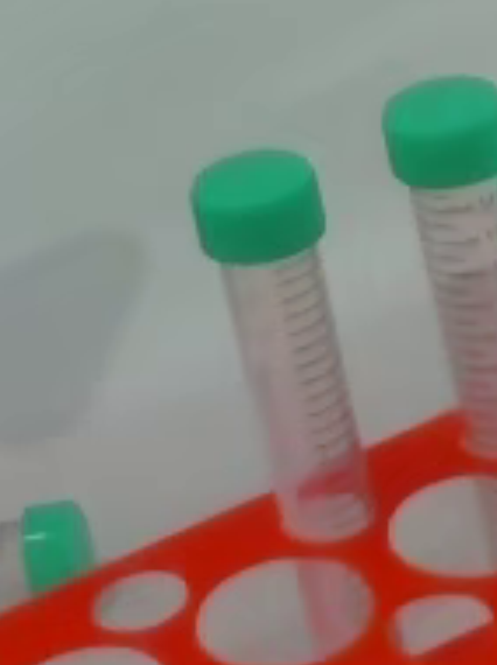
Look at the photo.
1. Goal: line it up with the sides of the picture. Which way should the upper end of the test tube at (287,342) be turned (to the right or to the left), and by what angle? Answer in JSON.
{"turn": "right", "degrees": 12}
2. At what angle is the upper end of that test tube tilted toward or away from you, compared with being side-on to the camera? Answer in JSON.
{"direction": "toward", "degrees": 37}
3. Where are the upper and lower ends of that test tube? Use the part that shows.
(247,153) and (328,539)
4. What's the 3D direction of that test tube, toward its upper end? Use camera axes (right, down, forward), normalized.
x=-0.17, y=-0.79, z=-0.59
